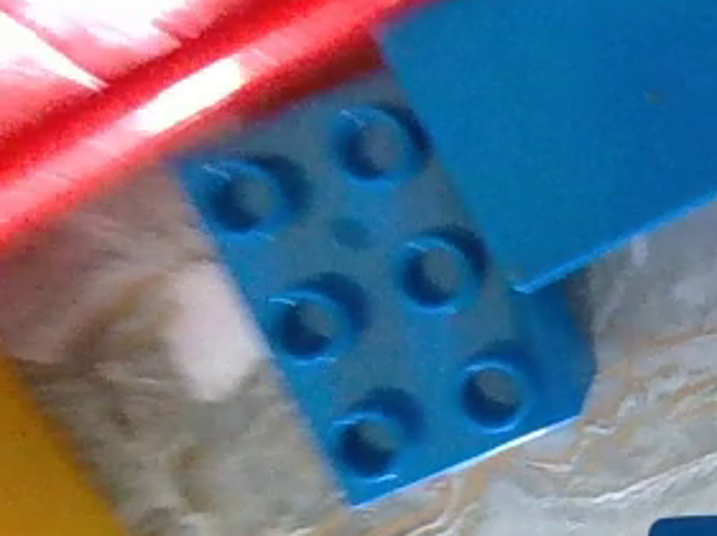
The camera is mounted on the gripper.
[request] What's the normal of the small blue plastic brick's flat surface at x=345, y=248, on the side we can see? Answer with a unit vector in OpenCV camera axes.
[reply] (-0.34, 0.17, -0.93)
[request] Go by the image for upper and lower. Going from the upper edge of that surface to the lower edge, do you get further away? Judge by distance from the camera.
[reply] yep
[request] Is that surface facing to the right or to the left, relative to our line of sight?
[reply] to the left
